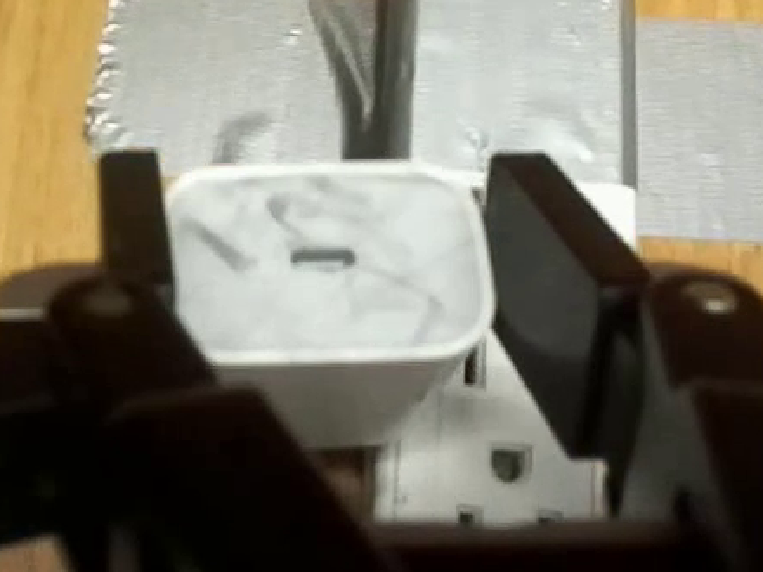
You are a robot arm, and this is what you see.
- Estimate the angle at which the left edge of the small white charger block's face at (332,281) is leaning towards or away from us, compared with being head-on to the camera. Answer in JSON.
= {"direction": "towards", "degrees": 4}
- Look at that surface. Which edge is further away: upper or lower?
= upper
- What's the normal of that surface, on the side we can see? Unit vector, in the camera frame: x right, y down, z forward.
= [0.10, -0.37, -0.93]
